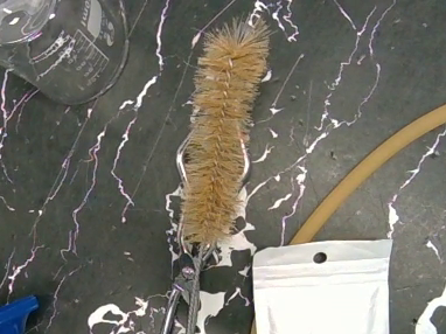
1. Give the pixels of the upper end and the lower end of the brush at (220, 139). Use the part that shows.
(238, 18) and (203, 247)
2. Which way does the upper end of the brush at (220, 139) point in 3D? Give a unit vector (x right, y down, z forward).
(0.13, -0.99, -0.06)
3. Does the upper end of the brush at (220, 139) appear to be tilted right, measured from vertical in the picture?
Yes.
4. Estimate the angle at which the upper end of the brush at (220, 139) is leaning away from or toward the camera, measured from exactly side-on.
1 degree toward.
